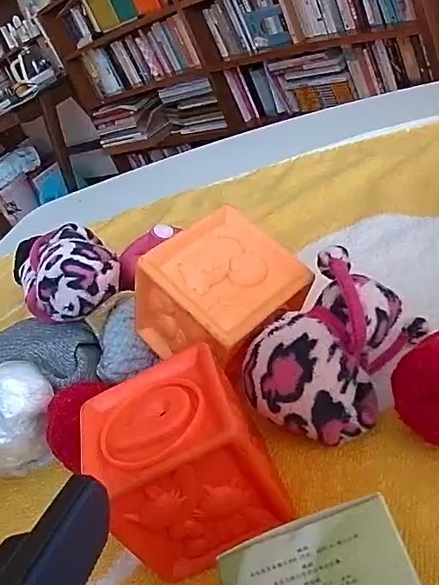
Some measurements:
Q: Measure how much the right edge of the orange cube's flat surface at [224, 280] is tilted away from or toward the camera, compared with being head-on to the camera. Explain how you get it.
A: Normal (right, down, forward): (0.13, -0.59, -0.80)
Result: away from the camera by 10 deg
